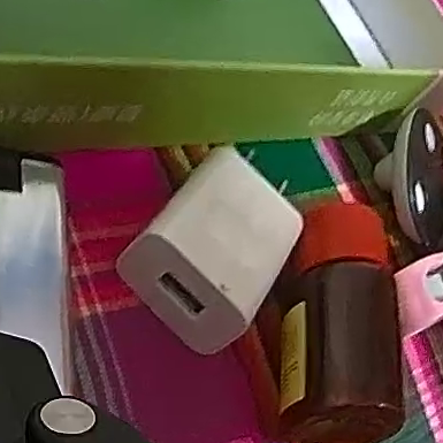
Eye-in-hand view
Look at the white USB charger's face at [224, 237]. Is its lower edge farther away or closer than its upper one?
closer
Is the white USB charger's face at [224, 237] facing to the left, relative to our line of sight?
nope
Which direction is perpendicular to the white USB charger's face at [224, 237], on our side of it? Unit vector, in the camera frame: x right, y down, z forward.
x=0.57, y=-0.47, z=-0.67
